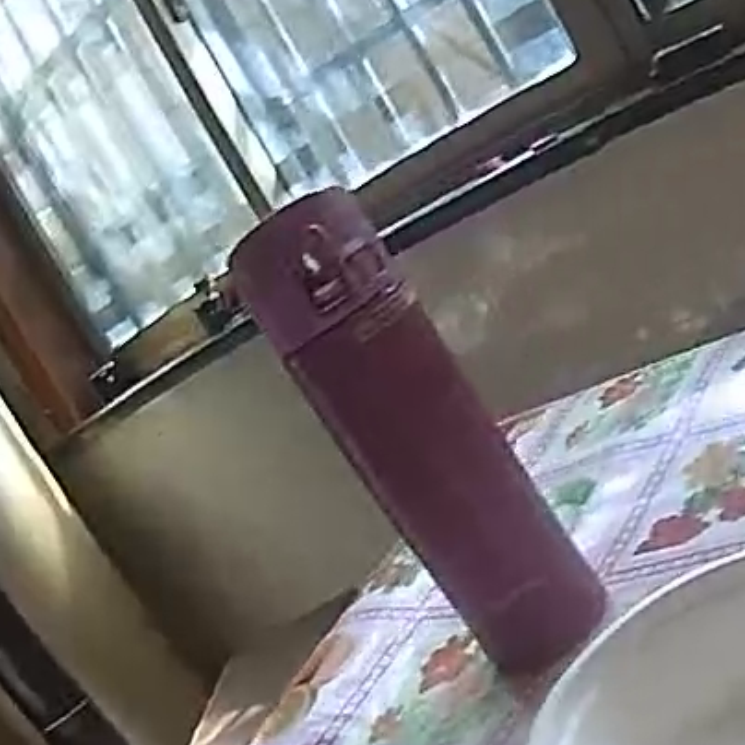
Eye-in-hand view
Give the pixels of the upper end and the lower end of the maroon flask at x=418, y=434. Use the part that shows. x=271, y=214 and x=574, y=650
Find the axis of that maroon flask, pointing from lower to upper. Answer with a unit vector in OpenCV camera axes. x=-0.57, y=-0.81, z=-0.18
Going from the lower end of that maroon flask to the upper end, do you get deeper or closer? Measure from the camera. closer
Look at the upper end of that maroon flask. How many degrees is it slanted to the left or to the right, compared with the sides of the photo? 35 deg left
